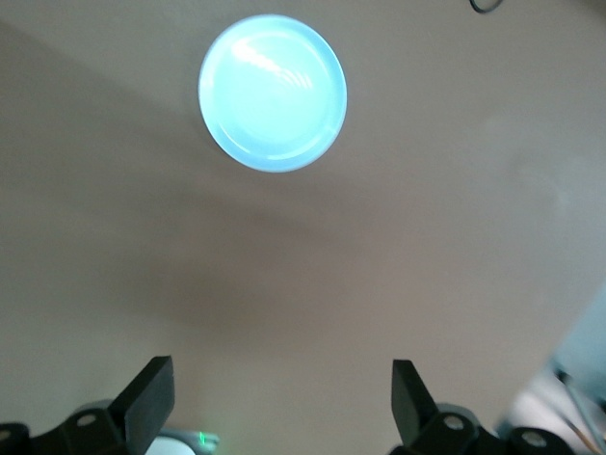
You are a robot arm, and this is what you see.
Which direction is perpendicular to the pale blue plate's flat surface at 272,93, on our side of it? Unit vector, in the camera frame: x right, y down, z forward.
x=0.16, y=0.37, z=-0.92
